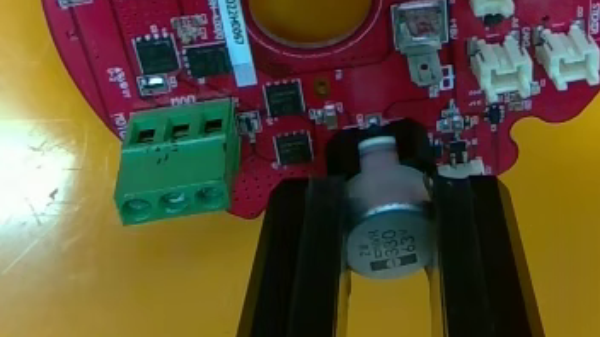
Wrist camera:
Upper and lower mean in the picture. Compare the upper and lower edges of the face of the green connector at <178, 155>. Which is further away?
Upper.

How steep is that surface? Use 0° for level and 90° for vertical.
78 deg.

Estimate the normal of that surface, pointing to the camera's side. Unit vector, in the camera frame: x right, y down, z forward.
x=-0.07, y=-0.63, z=-0.77

